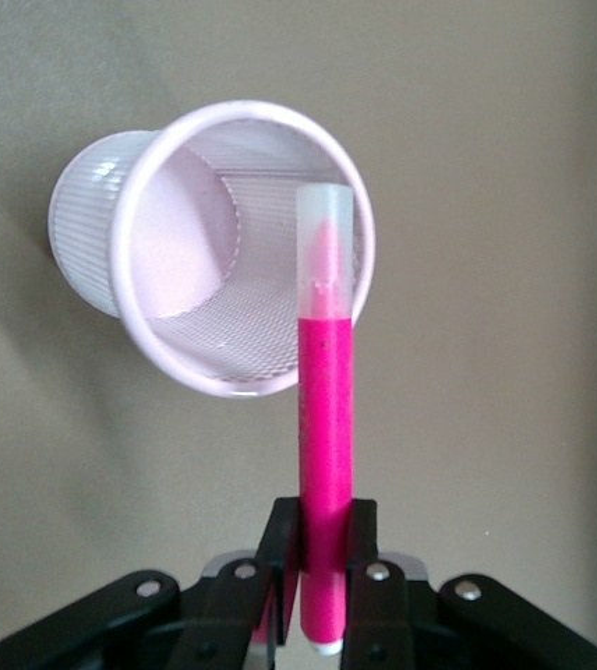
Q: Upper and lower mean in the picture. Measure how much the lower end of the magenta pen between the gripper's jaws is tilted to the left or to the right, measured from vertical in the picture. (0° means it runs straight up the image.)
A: 0°
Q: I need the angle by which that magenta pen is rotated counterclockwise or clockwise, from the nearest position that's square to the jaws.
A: CW by 1°
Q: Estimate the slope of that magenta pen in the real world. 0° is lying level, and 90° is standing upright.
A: 8°
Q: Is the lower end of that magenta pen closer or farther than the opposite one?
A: farther
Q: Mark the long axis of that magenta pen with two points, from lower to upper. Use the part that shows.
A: (x=326, y=654) and (x=325, y=184)
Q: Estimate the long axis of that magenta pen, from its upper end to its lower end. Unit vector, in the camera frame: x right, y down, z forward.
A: [0.01, 1.00, 0.09]
